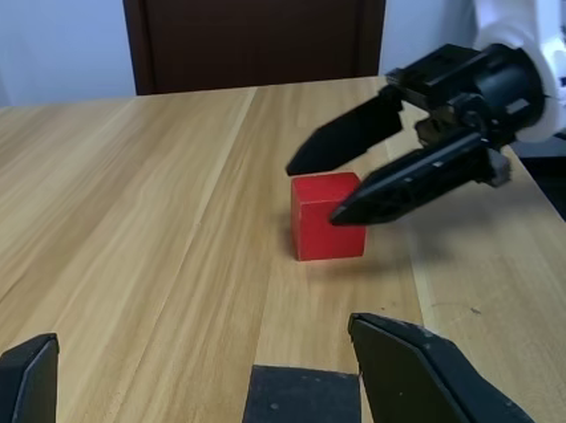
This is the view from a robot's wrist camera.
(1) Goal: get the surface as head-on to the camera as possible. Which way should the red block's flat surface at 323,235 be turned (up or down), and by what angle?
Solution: turn it 29 degrees up
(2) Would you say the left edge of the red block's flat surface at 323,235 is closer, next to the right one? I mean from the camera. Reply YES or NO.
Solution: YES
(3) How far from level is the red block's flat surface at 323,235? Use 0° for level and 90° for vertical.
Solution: 90 degrees
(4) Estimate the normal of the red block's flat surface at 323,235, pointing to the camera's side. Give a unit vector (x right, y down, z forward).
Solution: (0.13, 0.44, -0.89)
